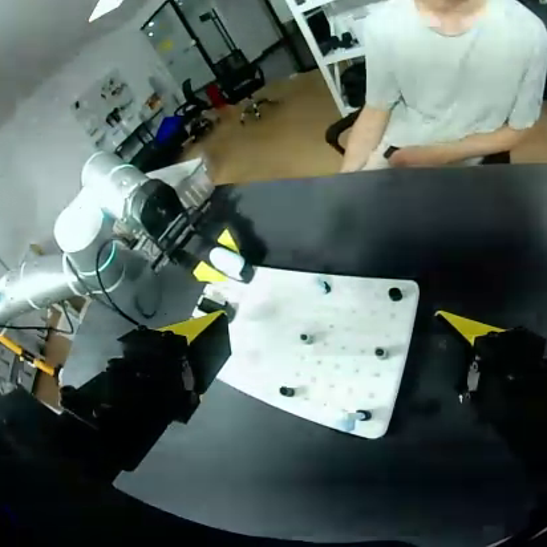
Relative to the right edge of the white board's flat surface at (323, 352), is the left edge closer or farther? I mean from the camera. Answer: farther
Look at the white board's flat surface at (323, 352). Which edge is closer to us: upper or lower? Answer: the lower edge
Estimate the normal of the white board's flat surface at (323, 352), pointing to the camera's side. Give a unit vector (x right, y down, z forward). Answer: (-0.53, -0.50, -0.69)
